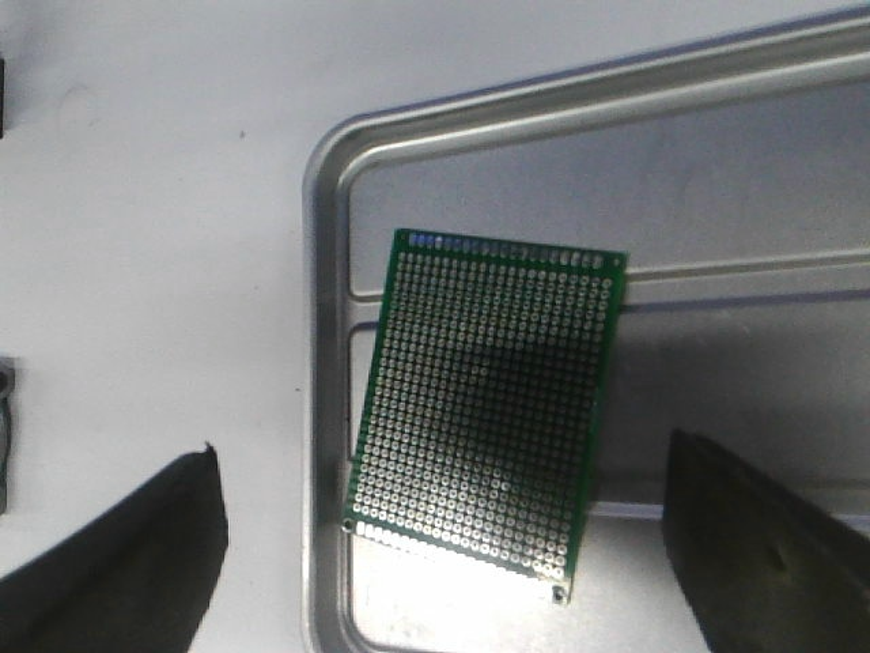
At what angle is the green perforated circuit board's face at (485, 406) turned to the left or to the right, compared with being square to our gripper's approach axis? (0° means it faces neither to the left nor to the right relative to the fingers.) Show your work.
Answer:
Normal (right, down, forward): (-0.41, -0.07, -0.91)
Fingers: (0.00, -0.37, 0.93)
Result: 26° left
